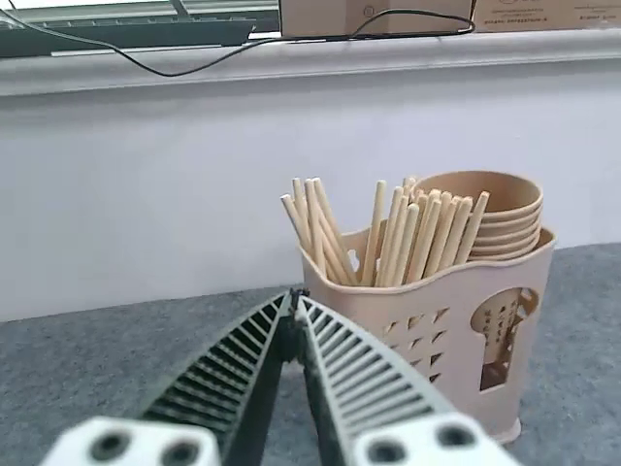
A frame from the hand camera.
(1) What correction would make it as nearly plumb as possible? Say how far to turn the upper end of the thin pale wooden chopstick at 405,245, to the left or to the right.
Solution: Turn it 11 deg left
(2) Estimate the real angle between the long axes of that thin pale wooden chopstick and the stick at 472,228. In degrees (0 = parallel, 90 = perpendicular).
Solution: 6 deg
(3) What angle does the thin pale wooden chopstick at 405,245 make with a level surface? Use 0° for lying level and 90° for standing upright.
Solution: 76 deg
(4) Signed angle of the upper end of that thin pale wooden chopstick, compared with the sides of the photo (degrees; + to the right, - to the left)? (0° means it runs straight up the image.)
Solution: 13
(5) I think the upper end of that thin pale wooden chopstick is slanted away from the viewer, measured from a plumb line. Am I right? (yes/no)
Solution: Yes
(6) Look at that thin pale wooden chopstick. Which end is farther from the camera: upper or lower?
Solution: Lower
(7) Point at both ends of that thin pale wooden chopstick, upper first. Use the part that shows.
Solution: 415,204 and 396,286
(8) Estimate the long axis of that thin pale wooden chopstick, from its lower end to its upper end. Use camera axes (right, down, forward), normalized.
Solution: x=0.15, y=-0.94, z=-0.31
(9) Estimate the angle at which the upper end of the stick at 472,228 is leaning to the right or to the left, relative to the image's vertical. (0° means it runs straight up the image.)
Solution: 20 deg right
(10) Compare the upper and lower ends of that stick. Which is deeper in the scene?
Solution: Lower
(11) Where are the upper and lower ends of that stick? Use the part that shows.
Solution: 485,191 and 459,265
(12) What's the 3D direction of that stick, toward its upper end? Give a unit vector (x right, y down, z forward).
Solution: x=0.17, y=-0.90, z=-0.41
